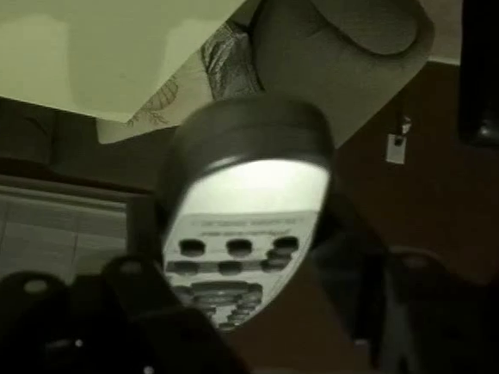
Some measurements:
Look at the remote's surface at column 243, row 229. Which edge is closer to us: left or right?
the left edge
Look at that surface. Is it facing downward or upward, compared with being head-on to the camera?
down
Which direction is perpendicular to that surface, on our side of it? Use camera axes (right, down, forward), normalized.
(0.26, 0.66, -0.70)
